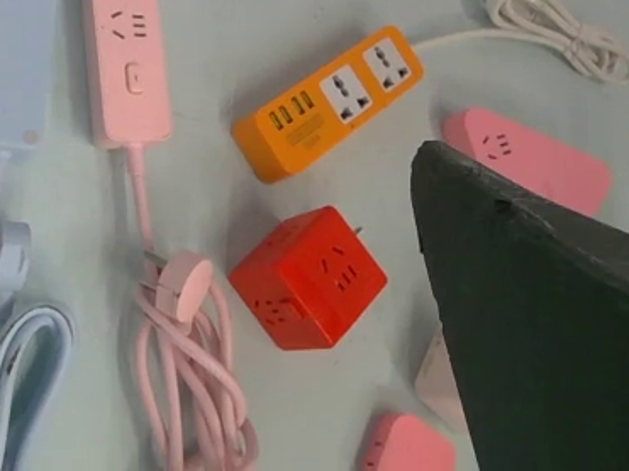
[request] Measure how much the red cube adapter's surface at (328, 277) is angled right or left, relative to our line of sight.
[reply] 35° right
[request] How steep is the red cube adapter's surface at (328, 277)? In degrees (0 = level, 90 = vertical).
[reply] 0°
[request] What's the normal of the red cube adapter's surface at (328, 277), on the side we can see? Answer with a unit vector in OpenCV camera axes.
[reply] (0.56, -0.16, -0.81)
